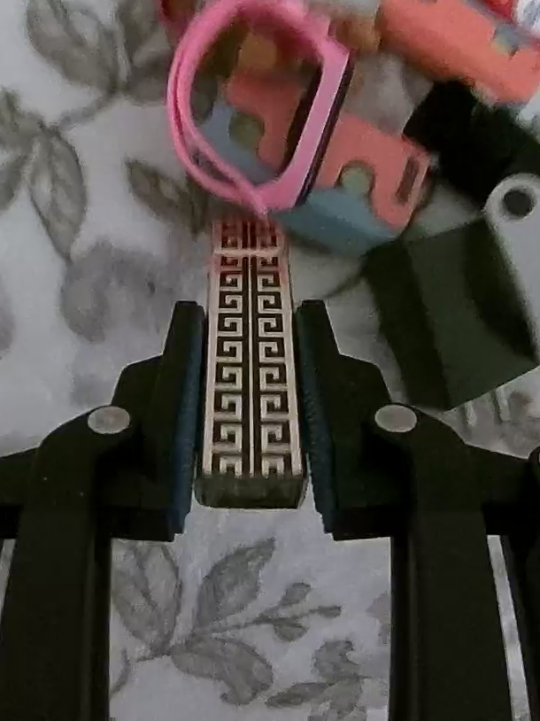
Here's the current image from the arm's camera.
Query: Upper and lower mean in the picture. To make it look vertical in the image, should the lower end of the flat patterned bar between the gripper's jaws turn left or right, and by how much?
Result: Turn it 1° left
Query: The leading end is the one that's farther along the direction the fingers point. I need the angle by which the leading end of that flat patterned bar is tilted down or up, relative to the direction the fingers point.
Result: 11° up
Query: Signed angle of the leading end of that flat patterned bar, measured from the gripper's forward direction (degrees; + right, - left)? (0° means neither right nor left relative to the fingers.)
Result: 1
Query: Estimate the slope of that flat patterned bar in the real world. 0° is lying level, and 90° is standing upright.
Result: 42°
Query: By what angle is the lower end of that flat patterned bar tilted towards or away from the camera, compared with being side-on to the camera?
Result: 49° towards
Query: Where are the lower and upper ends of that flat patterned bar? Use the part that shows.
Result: (252, 509) and (248, 218)
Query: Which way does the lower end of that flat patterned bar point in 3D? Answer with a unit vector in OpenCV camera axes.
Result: [0.04, 0.71, -0.70]
